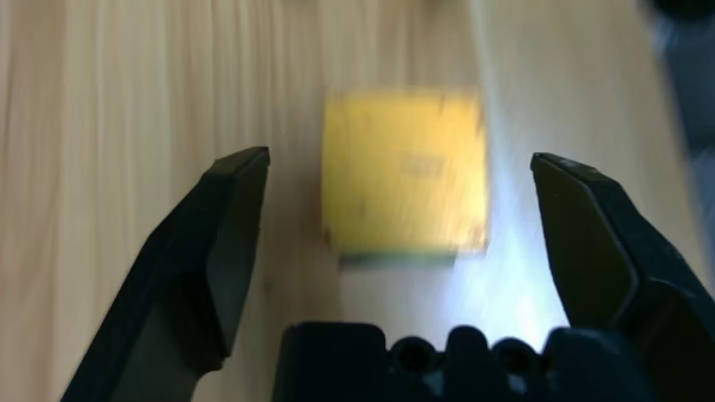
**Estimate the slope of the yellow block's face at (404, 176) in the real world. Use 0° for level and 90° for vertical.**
4°

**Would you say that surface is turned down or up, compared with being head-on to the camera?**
up

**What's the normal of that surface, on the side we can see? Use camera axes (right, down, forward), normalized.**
[-0.12, -0.11, -0.99]

